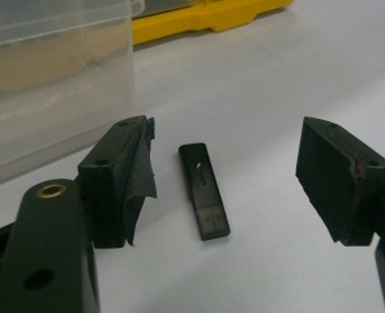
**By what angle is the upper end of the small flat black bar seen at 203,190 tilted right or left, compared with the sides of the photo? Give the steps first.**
Ends: upper 190,143; lower 216,239
Result: Left by 15°.

